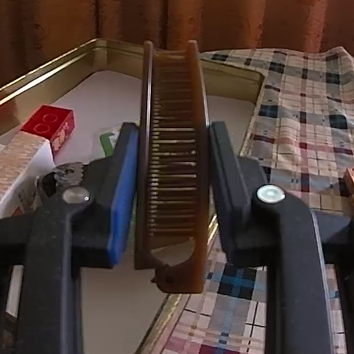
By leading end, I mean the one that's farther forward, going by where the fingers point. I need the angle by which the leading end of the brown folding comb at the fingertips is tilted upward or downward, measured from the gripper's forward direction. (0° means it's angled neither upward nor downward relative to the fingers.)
up by 35 deg
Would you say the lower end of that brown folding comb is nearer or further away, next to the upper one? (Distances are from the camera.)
nearer
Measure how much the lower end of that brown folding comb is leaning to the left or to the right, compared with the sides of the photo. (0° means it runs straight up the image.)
0 deg
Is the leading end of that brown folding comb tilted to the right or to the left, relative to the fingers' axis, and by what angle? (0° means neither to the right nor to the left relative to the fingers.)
right by 1 deg
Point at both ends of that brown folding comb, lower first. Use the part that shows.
(x=172, y=294) and (x=174, y=40)
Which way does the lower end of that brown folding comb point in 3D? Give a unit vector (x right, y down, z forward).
(0.00, 0.95, -0.30)
